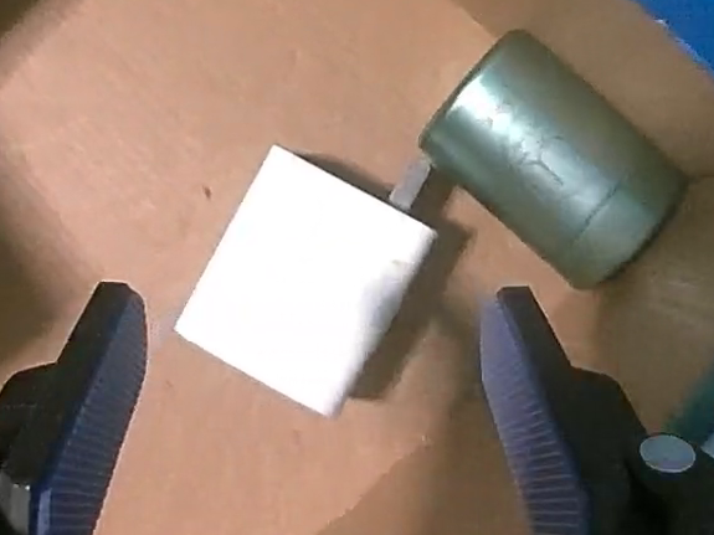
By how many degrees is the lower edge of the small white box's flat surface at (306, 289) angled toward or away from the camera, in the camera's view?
away by 6 deg

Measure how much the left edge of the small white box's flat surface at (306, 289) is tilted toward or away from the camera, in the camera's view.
away by 5 deg

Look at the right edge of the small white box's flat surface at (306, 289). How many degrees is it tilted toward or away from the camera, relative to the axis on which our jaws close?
toward by 4 deg

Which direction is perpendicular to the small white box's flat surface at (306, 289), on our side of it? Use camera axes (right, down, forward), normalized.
x=-0.01, y=0.08, z=-1.00

